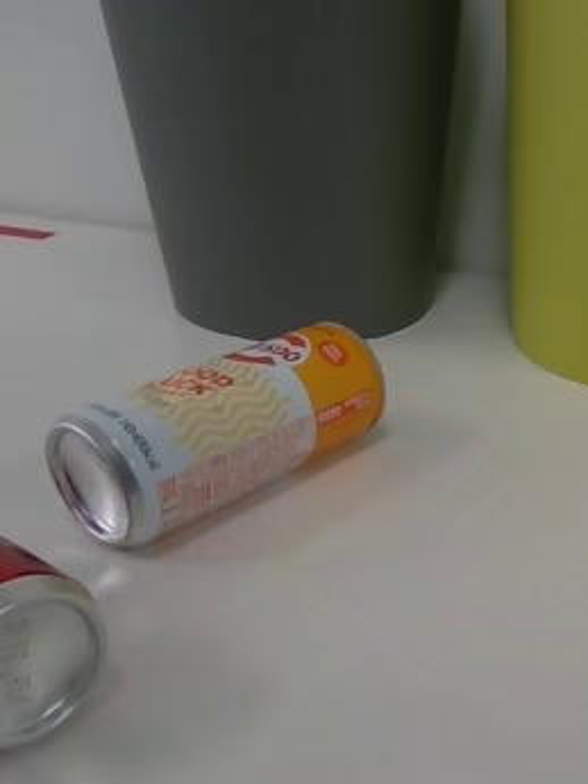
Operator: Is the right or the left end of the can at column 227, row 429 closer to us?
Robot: left
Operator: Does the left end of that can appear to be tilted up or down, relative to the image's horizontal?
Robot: down
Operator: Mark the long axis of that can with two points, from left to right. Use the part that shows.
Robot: column 69, row 507 and column 374, row 356
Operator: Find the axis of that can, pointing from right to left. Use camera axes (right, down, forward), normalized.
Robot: [-0.71, 0.36, -0.61]
